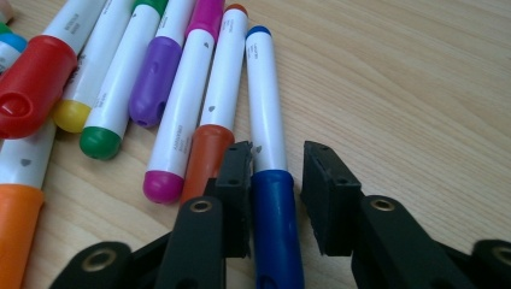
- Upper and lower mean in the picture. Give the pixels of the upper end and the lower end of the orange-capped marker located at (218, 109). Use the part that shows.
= (241, 5) and (196, 205)
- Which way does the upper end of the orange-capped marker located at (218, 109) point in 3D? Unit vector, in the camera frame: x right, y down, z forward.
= [0.11, -0.86, 0.50]
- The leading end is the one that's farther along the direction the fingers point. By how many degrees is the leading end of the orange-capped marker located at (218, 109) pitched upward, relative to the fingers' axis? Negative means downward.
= 43
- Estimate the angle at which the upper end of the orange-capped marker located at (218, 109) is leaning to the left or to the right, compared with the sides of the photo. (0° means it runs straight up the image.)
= 13° right
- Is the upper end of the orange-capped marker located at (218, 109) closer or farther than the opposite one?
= Farther
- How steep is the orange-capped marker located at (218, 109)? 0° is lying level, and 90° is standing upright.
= 1°
